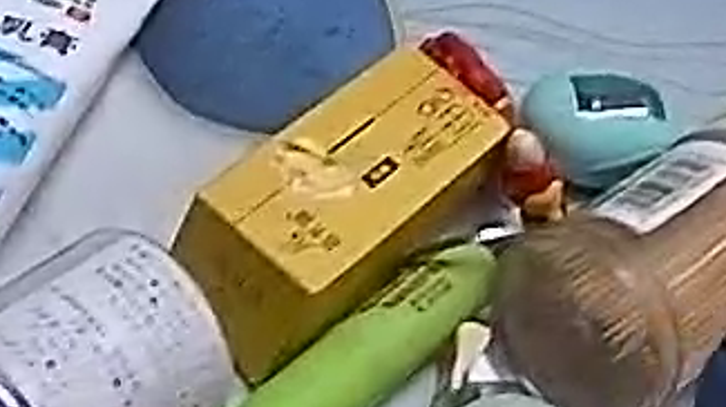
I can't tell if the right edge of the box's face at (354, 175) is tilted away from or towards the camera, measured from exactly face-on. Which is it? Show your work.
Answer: Normal (right, down, forward): [0.33, -0.60, -0.73]
Result: away
